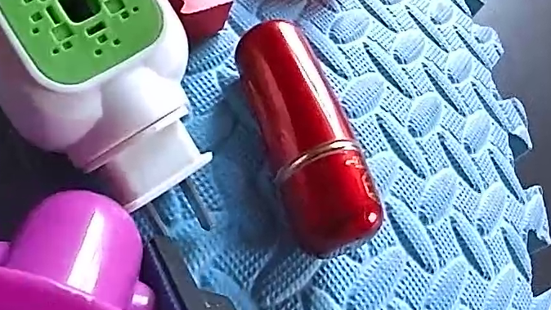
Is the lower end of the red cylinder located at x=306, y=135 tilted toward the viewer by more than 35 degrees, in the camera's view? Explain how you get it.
Ends: lower x=339, y=251; upper x=263, y=21
Axis, upper to lower (right, down, forward): (0.27, 0.87, -0.41)
Result: No.
